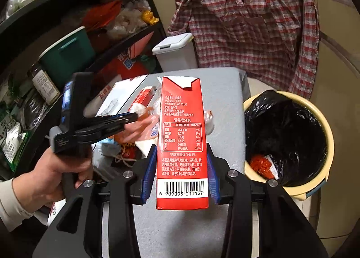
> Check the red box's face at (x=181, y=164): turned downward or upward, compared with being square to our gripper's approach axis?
Up
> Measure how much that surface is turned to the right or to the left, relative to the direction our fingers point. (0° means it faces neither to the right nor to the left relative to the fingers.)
Right by 7°
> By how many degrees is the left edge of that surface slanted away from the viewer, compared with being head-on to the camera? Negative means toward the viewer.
-6
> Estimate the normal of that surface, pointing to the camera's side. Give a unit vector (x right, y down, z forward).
x=0.10, y=-0.36, z=-0.93
